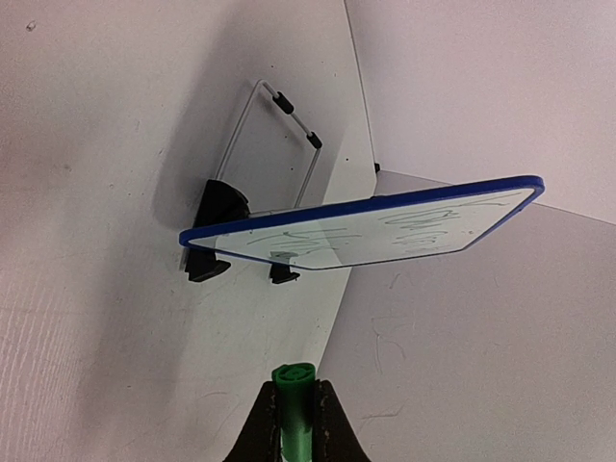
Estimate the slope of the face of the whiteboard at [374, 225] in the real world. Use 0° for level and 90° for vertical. 69°.
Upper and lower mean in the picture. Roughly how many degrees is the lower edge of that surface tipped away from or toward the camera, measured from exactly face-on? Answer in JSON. {"direction": "away", "degrees": 78}
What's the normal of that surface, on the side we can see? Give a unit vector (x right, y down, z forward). (0.08, 0.98, -0.20)
